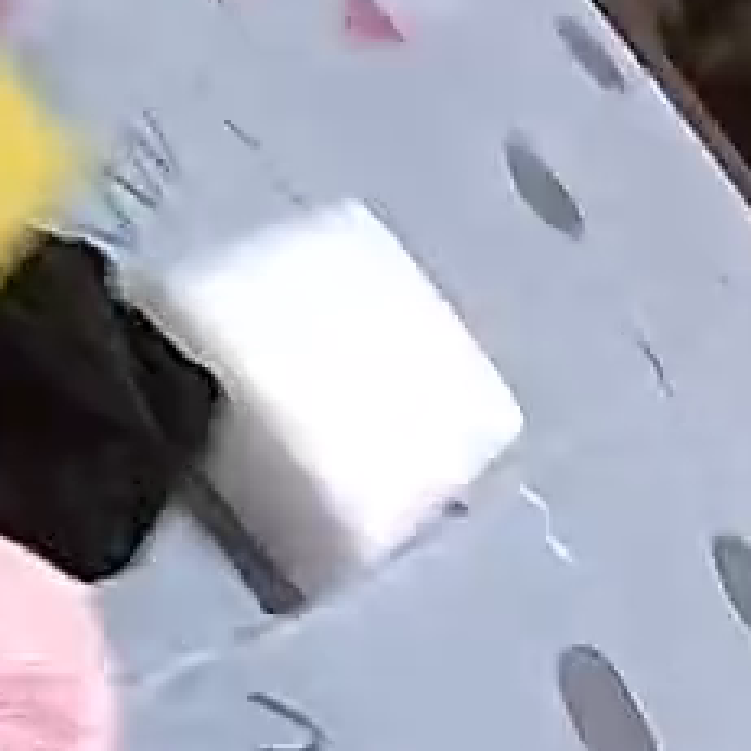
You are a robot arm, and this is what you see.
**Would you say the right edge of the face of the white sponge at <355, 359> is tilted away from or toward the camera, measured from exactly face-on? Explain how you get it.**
Normal (right, down, forward): (0.73, -0.55, -0.41)
Result: away from the camera

